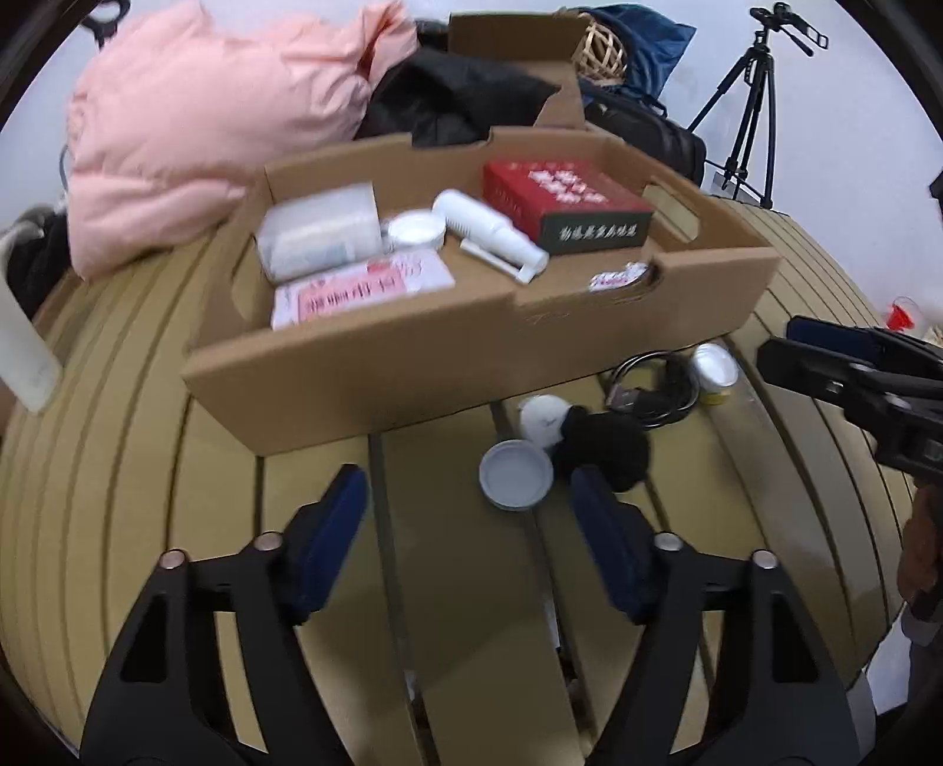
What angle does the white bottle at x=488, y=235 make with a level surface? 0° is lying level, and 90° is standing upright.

12°.

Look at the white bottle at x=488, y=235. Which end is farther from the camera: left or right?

The left end.

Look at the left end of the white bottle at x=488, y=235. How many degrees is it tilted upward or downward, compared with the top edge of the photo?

39° upward.

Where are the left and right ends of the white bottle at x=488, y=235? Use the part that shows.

x=437, y=195 and x=538, y=276

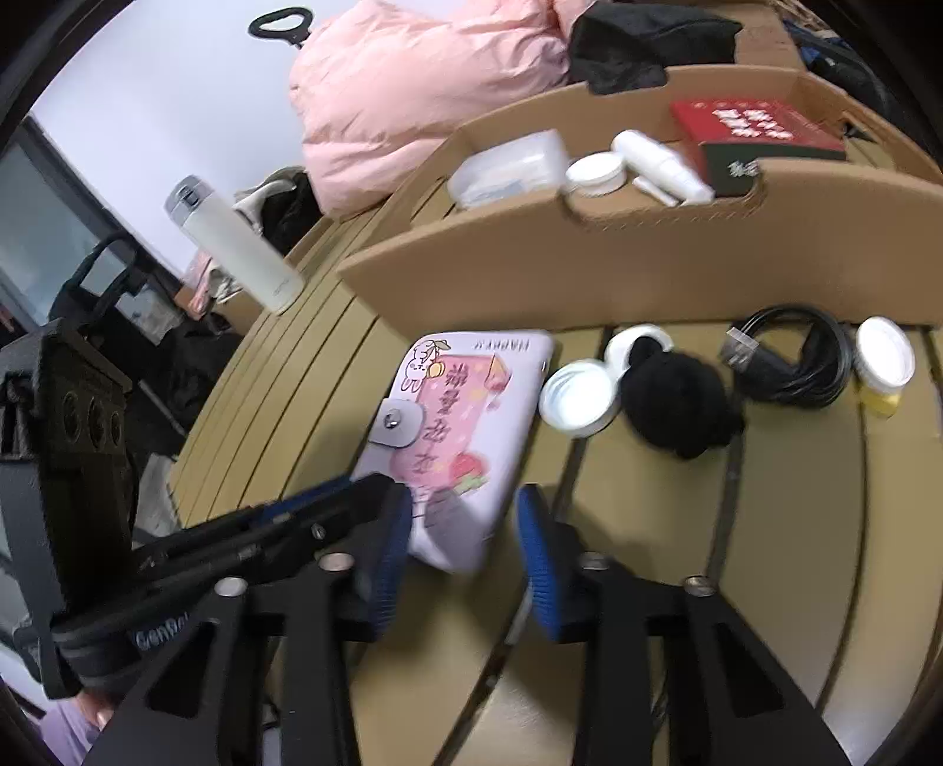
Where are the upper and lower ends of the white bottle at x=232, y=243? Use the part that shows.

x=178, y=184 and x=291, y=303

